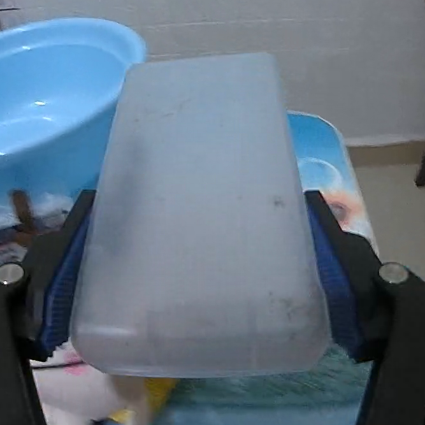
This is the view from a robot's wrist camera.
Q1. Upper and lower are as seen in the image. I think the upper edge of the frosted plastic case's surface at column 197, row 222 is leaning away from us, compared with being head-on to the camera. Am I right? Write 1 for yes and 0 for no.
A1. 1

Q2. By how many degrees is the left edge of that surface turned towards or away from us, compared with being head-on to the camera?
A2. 8 deg away from us

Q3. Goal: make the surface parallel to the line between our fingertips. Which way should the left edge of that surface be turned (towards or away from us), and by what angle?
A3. Turn it 7 deg towards us

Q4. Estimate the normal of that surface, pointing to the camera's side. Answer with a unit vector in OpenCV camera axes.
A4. x=-0.09, y=-0.57, z=-0.82

